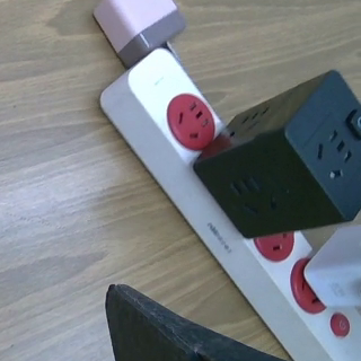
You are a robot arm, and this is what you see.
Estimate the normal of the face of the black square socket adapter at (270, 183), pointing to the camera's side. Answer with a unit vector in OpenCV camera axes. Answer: x=-0.50, y=0.55, z=-0.67
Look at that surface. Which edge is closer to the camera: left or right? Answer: right
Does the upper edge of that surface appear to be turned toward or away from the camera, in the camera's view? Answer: toward
